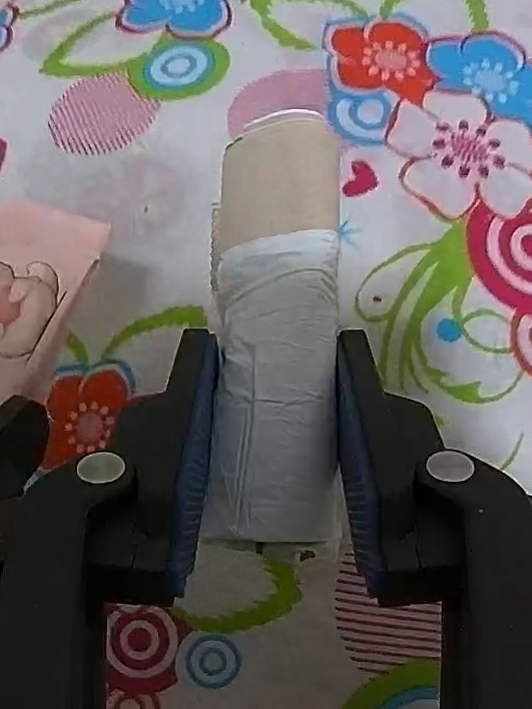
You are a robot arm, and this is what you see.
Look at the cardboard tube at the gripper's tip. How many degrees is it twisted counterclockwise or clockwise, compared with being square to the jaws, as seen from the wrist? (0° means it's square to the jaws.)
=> clockwise by 3 degrees
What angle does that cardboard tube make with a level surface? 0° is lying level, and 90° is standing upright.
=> 11 degrees
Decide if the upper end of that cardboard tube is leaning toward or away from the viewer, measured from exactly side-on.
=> away from the viewer
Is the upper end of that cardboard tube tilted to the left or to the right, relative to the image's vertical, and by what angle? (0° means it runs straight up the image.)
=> to the right by 2 degrees
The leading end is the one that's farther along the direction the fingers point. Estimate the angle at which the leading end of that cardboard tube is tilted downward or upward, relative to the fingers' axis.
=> upward by 47 degrees
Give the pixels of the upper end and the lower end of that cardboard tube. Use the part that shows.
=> x=285, y=107 and x=270, y=559
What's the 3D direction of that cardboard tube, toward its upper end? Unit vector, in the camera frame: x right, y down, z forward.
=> (0.04, -0.97, 0.24)
